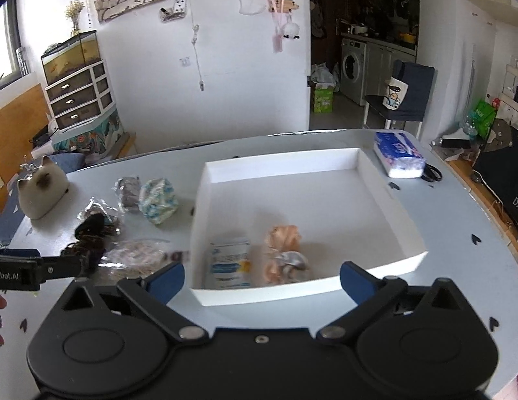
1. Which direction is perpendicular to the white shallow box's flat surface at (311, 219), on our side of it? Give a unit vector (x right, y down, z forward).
[-0.07, -0.73, -0.68]
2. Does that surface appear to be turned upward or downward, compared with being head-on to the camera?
upward
